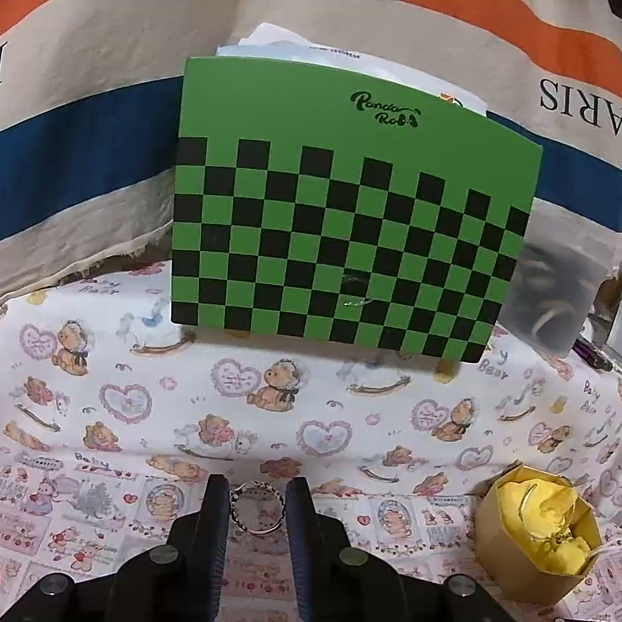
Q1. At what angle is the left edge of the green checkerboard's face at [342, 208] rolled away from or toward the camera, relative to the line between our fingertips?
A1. away by 3 degrees

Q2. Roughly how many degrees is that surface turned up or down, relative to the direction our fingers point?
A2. down by 21 degrees

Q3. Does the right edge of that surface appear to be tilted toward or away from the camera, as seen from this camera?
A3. away

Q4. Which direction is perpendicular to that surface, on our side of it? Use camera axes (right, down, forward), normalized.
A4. (0.09, 0.40, -0.91)

